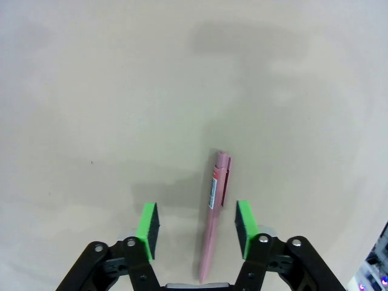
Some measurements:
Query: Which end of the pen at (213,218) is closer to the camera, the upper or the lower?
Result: The upper end.
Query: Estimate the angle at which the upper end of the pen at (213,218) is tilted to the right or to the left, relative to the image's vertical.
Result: To the right by 10 degrees.
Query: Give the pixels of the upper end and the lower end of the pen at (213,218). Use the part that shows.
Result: (224,152) and (201,283)
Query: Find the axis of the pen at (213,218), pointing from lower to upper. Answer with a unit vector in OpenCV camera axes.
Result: (0.09, -0.95, -0.31)
